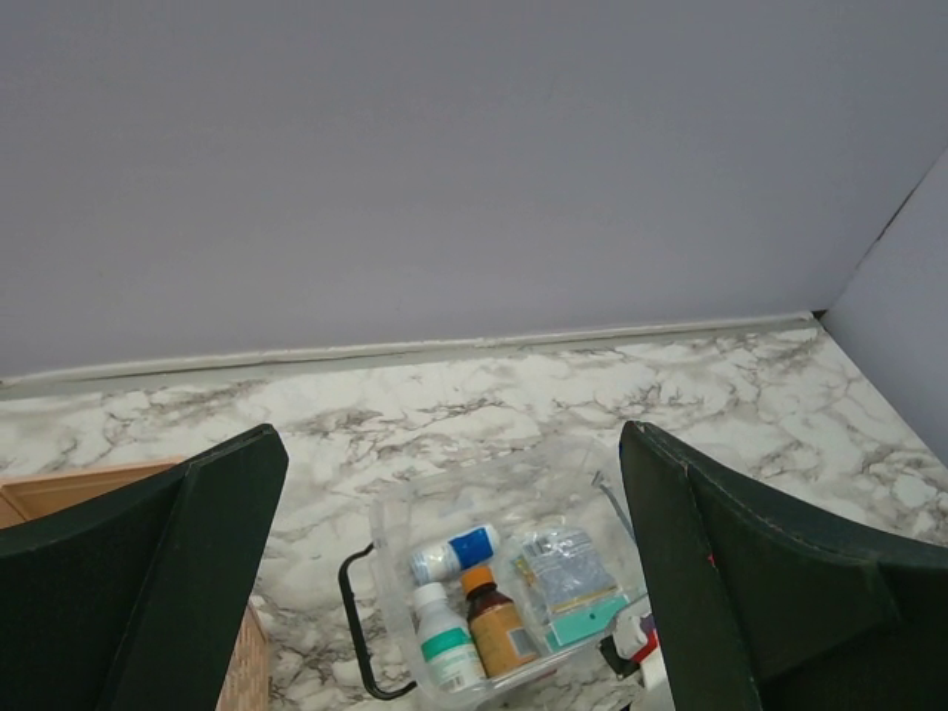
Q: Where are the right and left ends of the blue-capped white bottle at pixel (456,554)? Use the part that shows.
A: (499,536) and (413,573)
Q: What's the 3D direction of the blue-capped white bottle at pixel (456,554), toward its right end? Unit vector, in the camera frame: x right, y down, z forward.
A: (0.90, -0.27, 0.34)
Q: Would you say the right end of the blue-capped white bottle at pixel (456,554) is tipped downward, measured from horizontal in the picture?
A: No
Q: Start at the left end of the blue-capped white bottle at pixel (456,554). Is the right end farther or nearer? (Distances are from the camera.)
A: Farther
